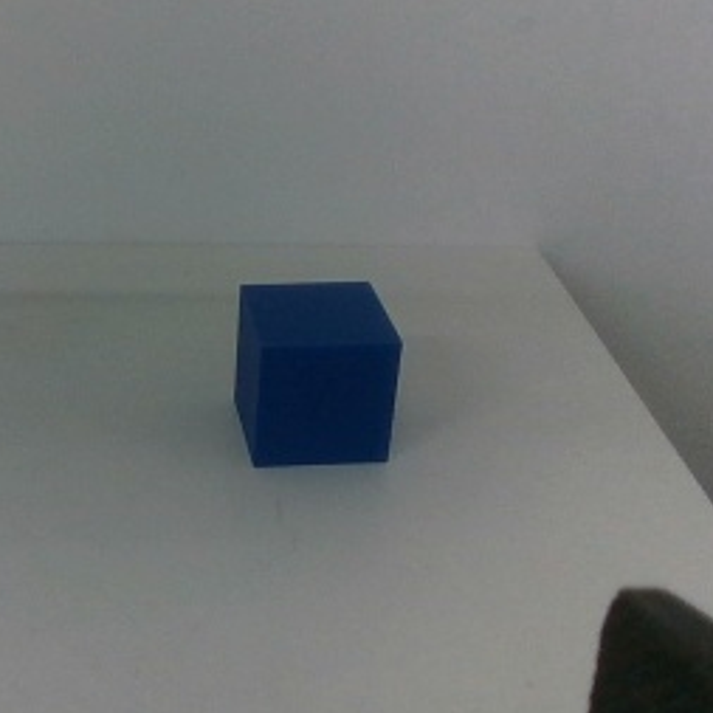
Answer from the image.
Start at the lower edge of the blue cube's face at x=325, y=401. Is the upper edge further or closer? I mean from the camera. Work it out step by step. Normal (right, down, forward): [0.20, 0.52, -0.83]
Result: closer
